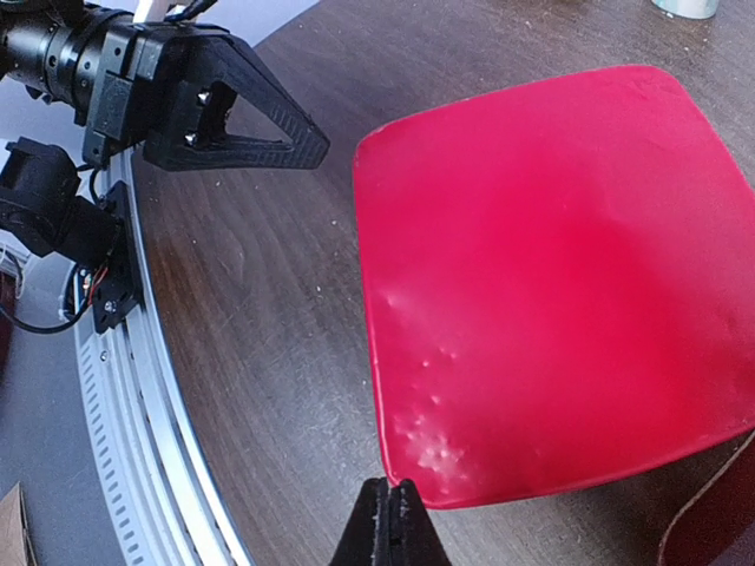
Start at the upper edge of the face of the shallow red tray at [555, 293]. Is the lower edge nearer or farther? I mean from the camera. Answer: nearer
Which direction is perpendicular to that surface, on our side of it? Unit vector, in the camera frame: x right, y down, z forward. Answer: [-0.36, -0.37, -0.86]
